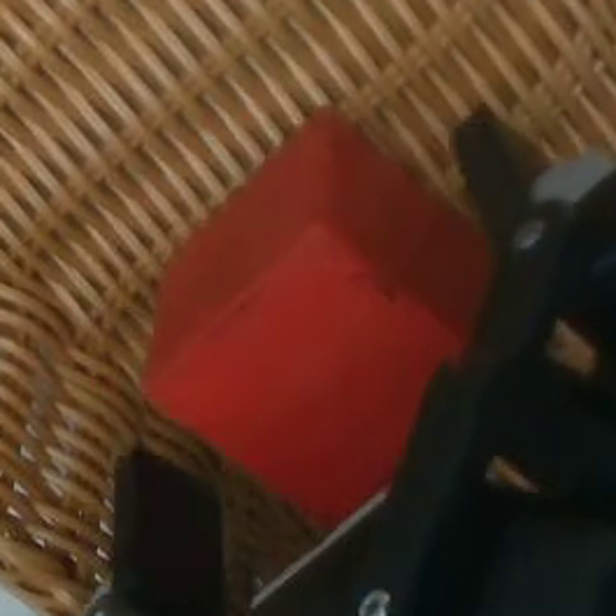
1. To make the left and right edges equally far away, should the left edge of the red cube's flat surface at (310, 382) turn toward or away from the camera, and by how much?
Turn it toward the camera by 3°.
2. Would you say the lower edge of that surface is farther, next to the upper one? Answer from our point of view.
Yep.
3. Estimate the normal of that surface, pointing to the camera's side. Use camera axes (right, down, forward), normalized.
(-0.04, 0.52, -0.85)
